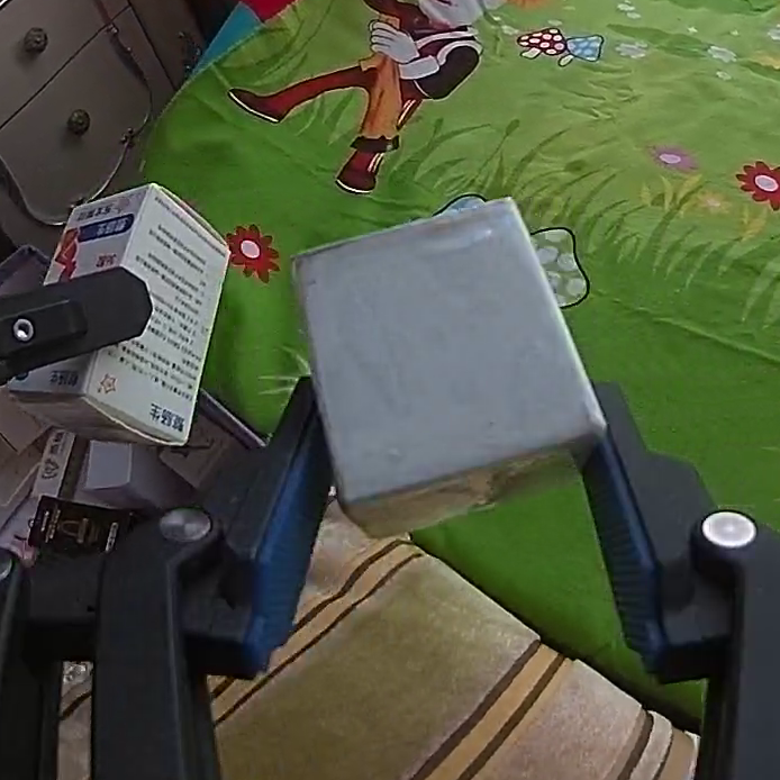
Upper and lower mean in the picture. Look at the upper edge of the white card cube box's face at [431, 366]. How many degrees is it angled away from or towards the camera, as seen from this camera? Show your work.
Normal (right, down, forward): x=-0.09, y=-0.32, z=-0.94
Result: Away by 20°.
